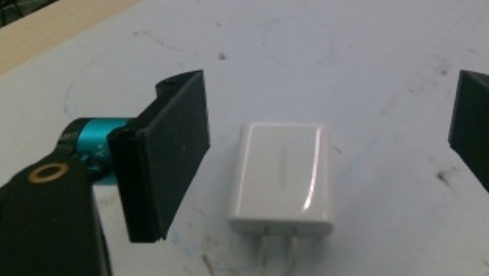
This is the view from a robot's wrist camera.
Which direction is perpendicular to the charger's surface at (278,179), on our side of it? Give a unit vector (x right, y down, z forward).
x=-0.12, y=-0.48, z=-0.87
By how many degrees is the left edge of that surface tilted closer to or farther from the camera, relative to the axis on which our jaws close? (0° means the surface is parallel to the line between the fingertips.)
Closer by 1°
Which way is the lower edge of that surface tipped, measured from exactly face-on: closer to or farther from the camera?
Closer
